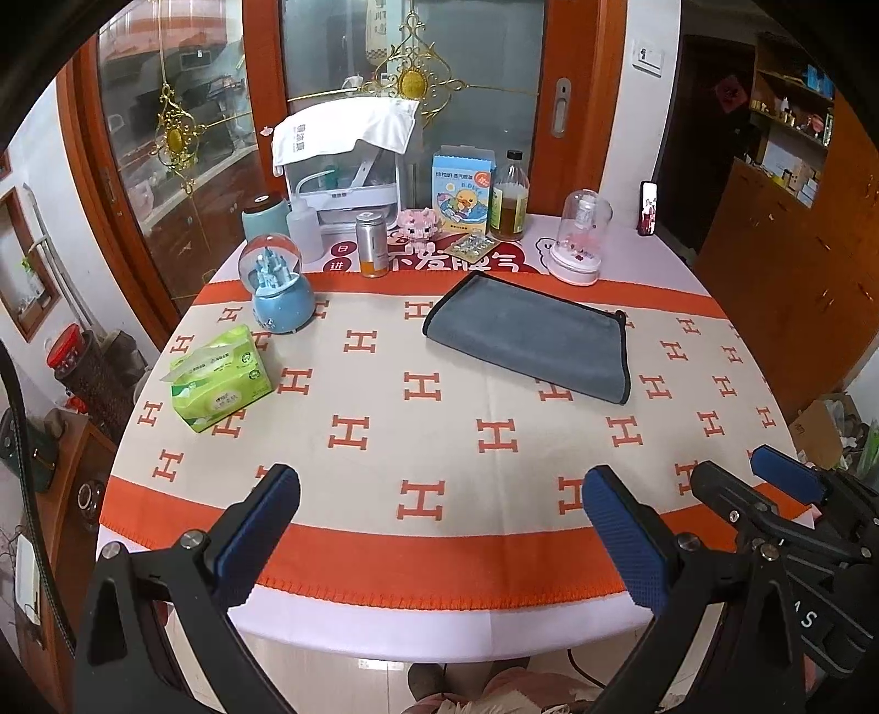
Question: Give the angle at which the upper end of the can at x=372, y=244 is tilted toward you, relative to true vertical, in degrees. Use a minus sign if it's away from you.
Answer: -8

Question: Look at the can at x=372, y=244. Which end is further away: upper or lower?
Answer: Lower.

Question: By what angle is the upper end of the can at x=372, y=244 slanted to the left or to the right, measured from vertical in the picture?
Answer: 6 deg left.

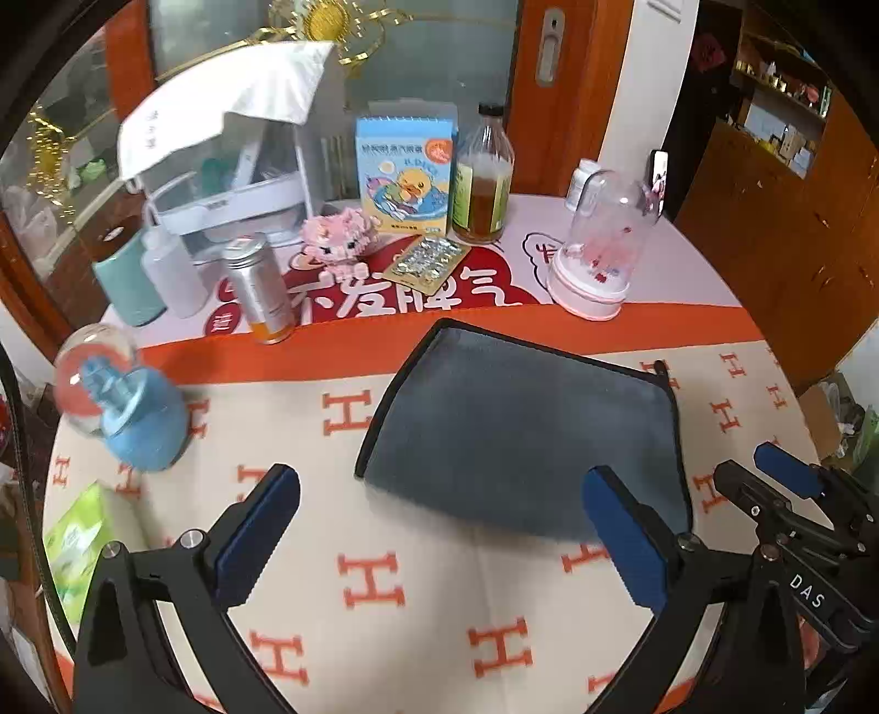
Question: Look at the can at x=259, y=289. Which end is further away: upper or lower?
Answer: Lower.

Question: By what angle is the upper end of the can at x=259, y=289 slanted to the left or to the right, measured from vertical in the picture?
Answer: 22 deg left.

